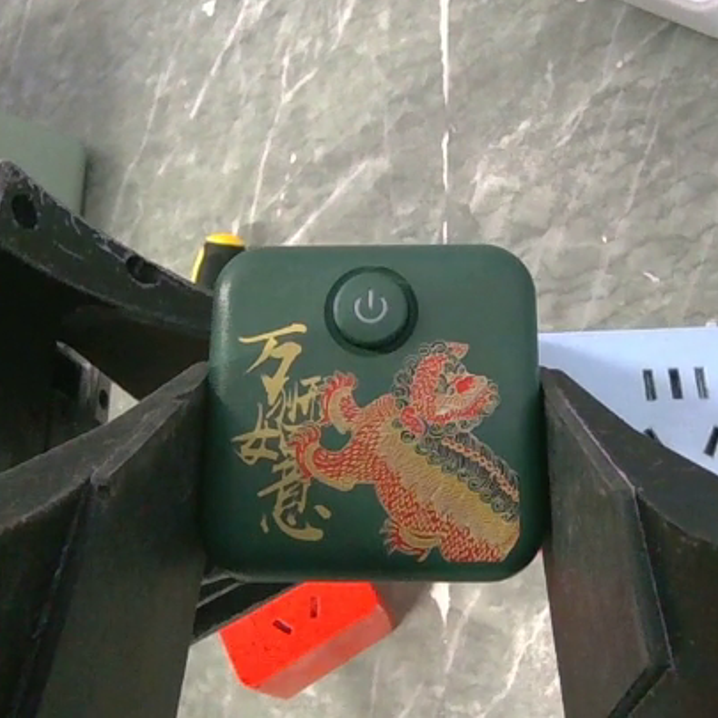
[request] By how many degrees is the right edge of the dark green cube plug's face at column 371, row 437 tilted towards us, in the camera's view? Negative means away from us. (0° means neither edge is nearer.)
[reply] 4
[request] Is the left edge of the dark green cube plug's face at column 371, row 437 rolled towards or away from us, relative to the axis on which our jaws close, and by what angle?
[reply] 1° away.
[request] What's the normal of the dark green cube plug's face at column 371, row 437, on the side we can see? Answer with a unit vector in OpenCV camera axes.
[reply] [-0.09, -0.21, -0.97]
